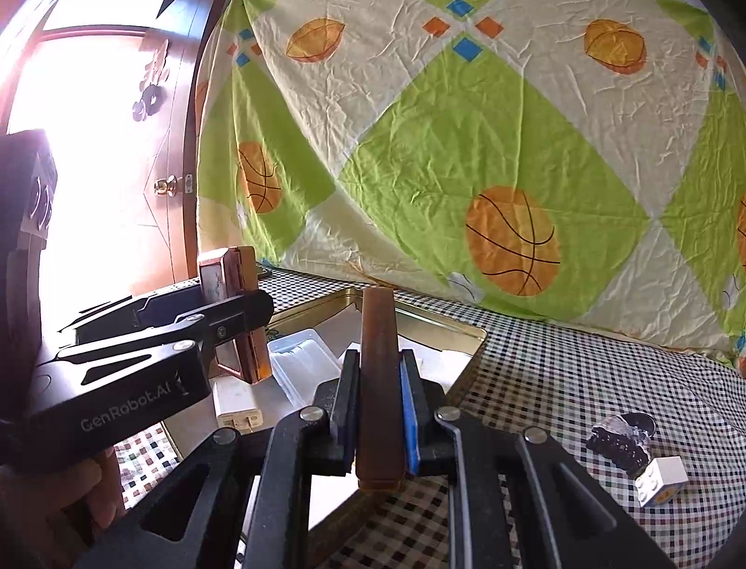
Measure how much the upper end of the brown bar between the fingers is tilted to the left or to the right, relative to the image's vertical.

1 degree left

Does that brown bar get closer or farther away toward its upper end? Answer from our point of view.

farther away

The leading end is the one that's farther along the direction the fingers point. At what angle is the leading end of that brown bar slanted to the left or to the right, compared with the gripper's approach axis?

0 degrees

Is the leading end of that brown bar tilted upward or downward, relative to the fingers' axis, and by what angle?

24 degrees up

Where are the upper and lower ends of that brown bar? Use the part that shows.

<379, 287> and <381, 491>

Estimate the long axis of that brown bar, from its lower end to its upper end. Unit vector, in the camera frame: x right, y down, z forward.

(0.01, -0.63, 0.78)

